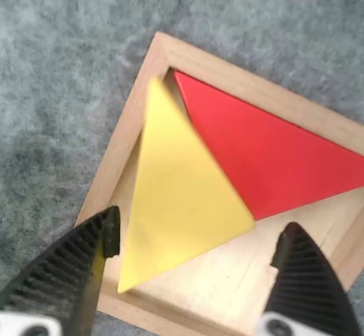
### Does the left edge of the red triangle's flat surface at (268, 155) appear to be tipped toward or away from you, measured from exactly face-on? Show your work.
Normal (right, down, forward): (0.08, 0.26, -0.96)
Result: Toward me.

